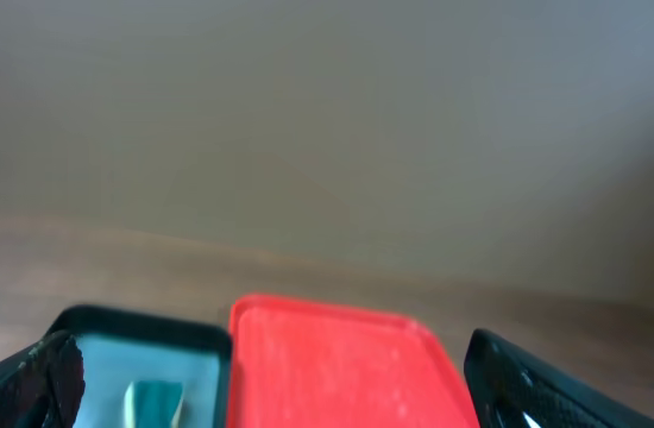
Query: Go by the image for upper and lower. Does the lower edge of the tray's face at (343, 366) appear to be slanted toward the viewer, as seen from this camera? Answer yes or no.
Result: Yes
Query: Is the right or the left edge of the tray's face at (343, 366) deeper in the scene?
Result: Right
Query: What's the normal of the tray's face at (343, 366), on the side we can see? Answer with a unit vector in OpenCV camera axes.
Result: (0.27, -0.89, -0.37)
